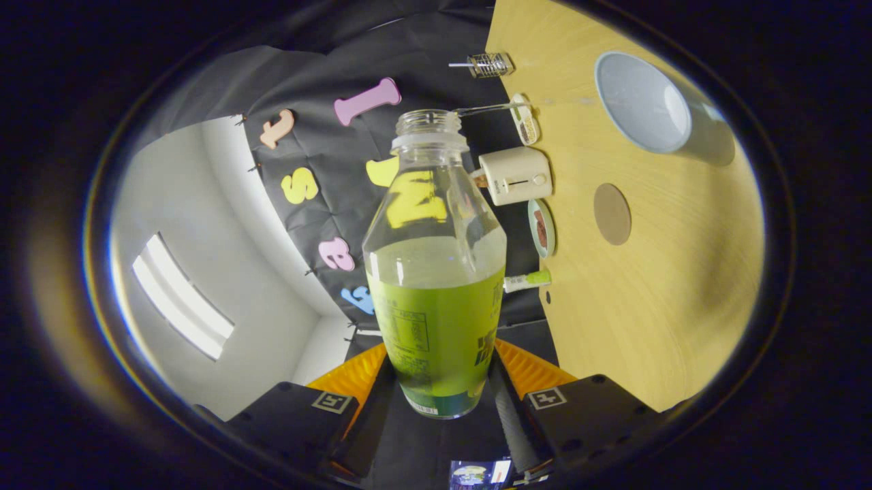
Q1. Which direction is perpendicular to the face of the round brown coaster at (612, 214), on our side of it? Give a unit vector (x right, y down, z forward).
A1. x=-0.94, y=0.15, z=0.30

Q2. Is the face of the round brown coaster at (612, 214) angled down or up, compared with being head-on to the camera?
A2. down

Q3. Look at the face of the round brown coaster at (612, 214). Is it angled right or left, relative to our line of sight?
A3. left

